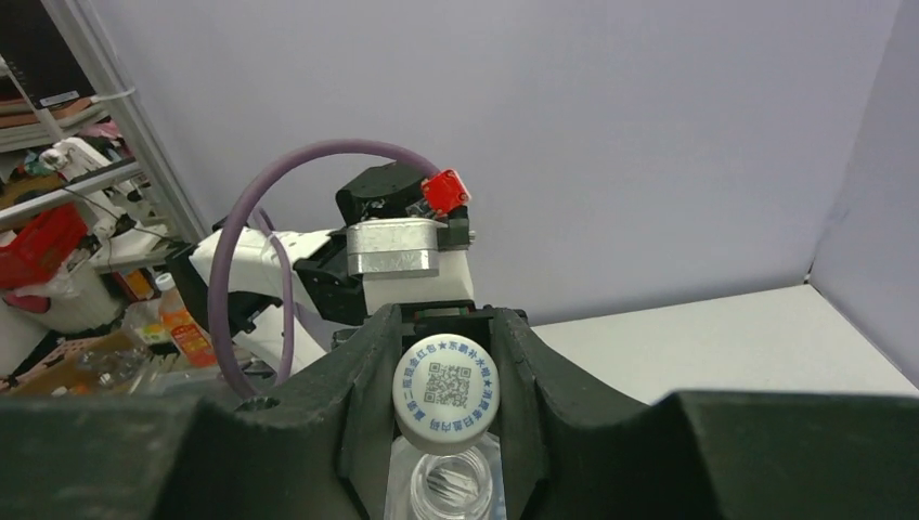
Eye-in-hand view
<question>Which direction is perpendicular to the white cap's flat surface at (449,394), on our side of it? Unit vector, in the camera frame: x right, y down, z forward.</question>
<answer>(0.01, -0.49, -0.87)</answer>
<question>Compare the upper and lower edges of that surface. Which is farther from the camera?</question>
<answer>upper</answer>
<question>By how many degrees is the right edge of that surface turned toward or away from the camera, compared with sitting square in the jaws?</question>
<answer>0°</answer>
